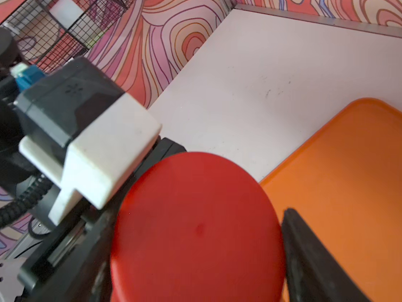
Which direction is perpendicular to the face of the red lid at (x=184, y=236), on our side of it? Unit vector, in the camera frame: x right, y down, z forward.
[0.10, -0.41, -0.91]
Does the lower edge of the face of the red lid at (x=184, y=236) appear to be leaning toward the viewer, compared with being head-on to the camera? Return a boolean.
True
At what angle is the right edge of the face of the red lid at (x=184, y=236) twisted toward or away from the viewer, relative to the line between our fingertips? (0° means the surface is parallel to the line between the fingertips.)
Away by 6°.
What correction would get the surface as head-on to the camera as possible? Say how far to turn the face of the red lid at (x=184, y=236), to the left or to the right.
Turn it left by 3°.
